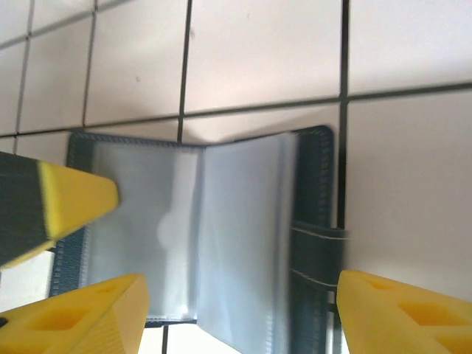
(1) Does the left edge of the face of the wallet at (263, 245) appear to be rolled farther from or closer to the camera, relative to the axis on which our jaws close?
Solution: Farther from the camera.
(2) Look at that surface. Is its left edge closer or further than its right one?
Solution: Further.
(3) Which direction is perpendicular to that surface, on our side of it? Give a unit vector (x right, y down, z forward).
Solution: x=-0.57, y=-0.08, z=-0.82
